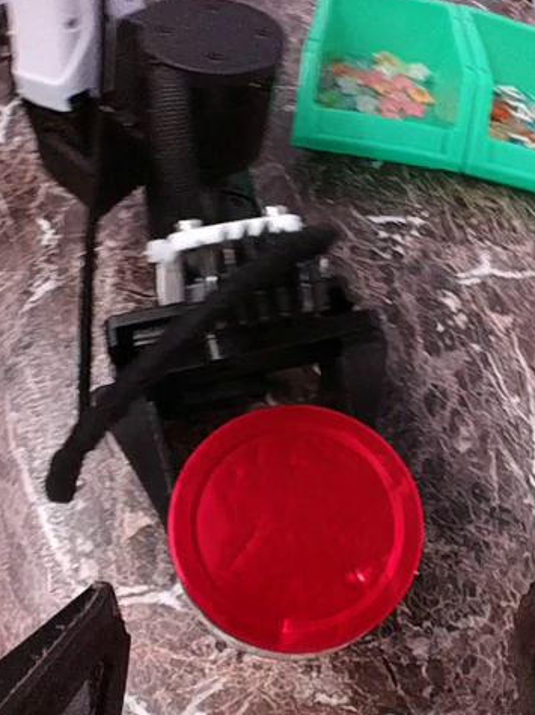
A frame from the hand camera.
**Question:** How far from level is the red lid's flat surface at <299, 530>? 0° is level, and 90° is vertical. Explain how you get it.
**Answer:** Normal (right, down, forward): (0.03, -0.40, -0.91)
Up: (0.03, -0.45, -0.89)
Result: 3°

